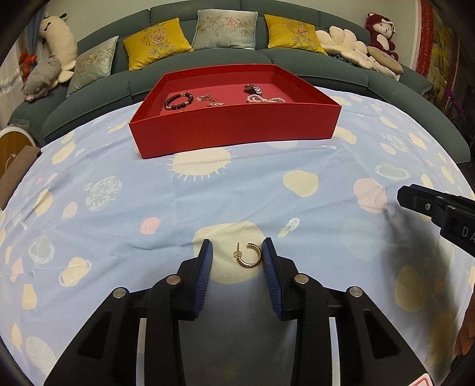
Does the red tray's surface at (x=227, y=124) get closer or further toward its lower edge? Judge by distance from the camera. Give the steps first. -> Normal (right, down, forward): (0.17, 0.77, -0.62)
Result: Further
